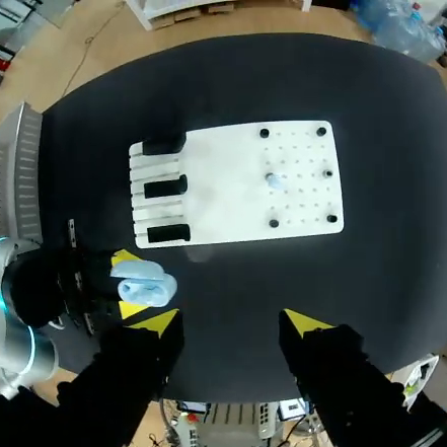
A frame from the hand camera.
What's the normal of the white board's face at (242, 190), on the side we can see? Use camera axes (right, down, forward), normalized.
[-0.13, 0.08, -0.99]
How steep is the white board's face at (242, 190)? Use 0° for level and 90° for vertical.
0°.
